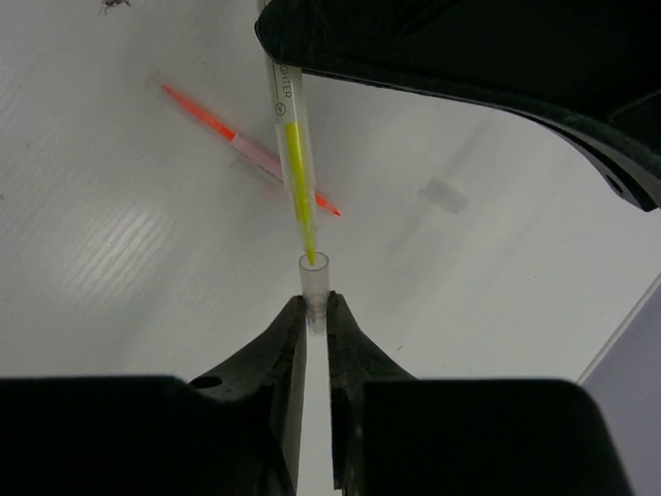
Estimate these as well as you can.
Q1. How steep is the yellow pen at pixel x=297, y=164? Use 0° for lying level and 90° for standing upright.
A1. 3 deg.

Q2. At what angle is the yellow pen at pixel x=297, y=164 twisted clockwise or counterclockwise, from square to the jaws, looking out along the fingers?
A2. 7 deg counterclockwise.

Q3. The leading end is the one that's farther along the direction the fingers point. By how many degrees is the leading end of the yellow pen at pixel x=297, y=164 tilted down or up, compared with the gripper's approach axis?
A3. 62 deg up.

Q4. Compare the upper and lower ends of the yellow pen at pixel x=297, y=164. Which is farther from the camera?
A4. Lower.

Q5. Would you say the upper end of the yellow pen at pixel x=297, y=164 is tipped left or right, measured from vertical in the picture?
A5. Left.

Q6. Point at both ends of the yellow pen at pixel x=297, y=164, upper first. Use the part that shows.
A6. x=279, y=54 and x=313, y=264

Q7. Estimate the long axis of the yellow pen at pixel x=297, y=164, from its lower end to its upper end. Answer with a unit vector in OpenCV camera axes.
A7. [-0.13, -0.92, -0.37]

